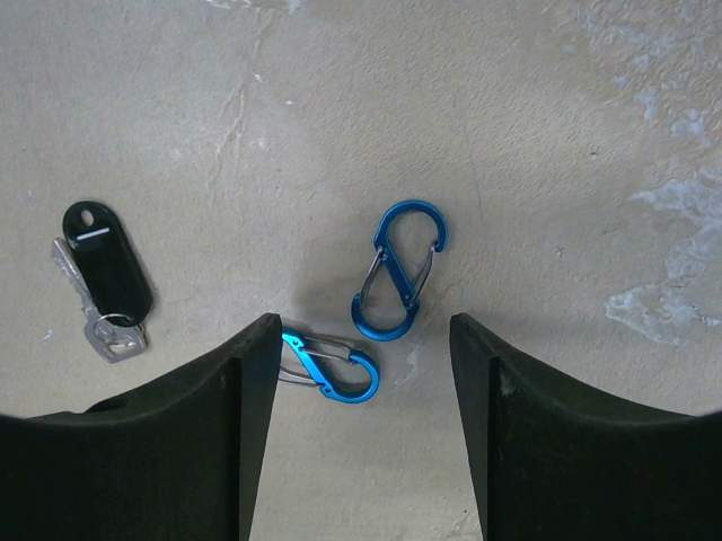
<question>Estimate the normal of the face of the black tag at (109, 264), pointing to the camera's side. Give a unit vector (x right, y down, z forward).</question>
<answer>(-0.12, 0.26, -0.96)</answer>
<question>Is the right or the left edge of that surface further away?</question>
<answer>Left</answer>
